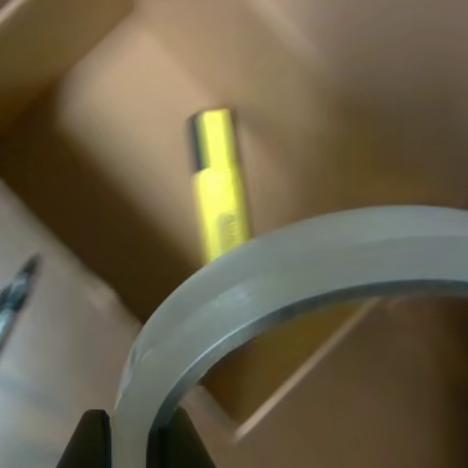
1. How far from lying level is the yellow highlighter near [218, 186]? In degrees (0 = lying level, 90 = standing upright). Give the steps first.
Ends: upper [208, 109]; lower [227, 259]
Axis, lower to upper (right, down, forward): [-0.13, -0.99, 0.06]
Up: [0.28, -0.03, -0.96]
Result: 3 degrees.
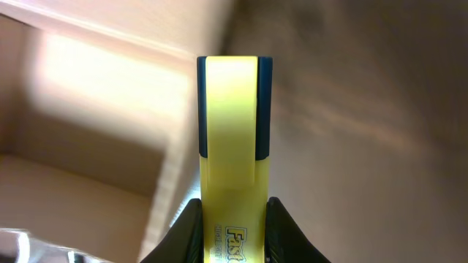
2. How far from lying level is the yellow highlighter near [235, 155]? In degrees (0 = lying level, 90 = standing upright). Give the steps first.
Ends: lower [235, 262]; upper [234, 56]
Axis, upper to lower (right, down, forward): [0.01, 0.98, 0.18]
Up: [-0.01, 0.12, -0.99]
Result: 4 degrees.
